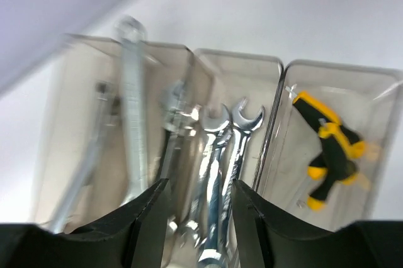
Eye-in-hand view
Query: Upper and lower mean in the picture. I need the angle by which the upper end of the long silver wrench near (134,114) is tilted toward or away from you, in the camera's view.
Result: Toward me by 10°.
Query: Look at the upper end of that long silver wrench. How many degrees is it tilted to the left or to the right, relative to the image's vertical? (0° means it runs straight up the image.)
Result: To the left by 2°.
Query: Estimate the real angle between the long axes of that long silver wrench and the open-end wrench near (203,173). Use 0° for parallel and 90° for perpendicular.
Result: 16°.
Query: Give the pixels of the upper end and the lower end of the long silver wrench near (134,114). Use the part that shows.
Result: (130,16) and (138,203)
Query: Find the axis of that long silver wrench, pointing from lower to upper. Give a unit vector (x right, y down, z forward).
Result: (0.03, -0.97, -0.23)
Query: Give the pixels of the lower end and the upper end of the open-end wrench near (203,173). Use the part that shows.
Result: (187,245) and (218,104)
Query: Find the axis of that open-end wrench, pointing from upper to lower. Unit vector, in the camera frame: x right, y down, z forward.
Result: (-0.21, 0.98, 0.01)
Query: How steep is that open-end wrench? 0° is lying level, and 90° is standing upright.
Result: 1°.
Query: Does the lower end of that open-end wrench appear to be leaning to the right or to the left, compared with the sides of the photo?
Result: To the left.
